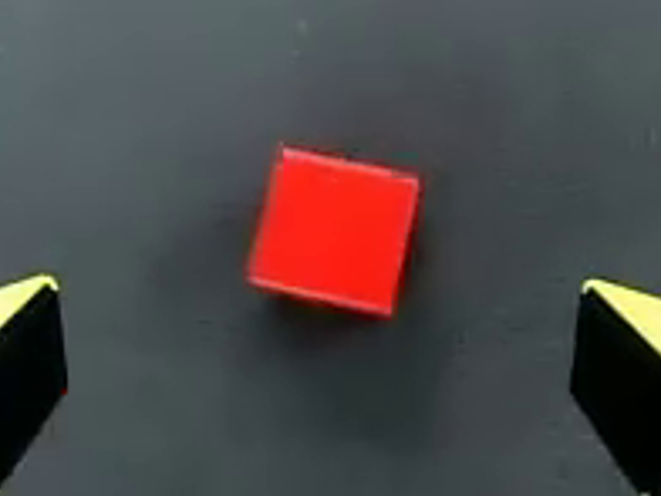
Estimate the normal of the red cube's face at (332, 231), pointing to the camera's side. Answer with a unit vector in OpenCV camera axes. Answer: (-0.05, -0.03, -1.00)
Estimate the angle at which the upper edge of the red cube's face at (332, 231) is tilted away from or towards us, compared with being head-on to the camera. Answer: Away by 3°.
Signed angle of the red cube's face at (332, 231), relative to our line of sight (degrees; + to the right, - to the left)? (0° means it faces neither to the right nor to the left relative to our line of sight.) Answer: -3
